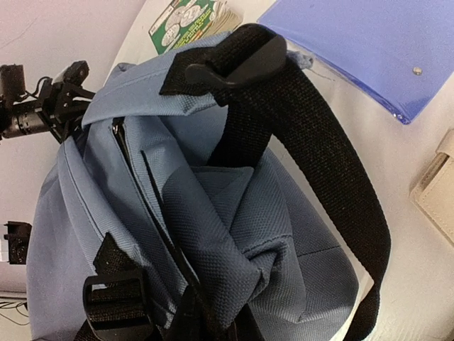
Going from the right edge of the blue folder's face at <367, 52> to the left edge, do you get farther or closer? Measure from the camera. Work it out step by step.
Normal (right, down, forward): [-0.63, -0.27, -0.73]
Result: Farther

